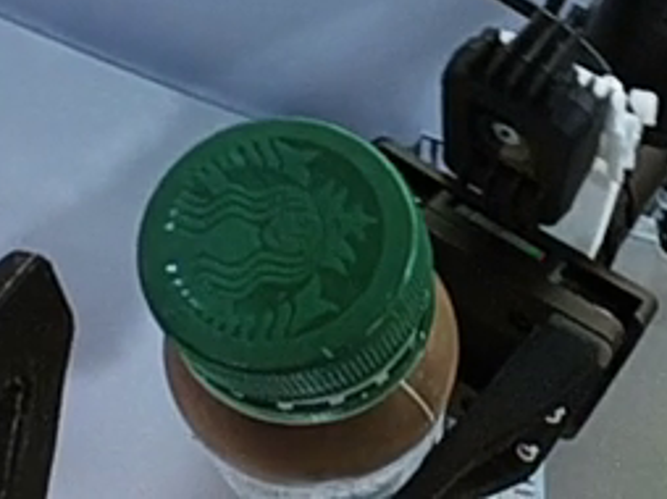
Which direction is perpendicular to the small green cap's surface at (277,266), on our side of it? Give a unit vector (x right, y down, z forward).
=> x=-0.12, y=-0.31, z=-0.94
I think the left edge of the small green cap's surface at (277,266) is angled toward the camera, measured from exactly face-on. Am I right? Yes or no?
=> No.
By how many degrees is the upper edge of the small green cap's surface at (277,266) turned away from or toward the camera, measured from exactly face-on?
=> 17° away.
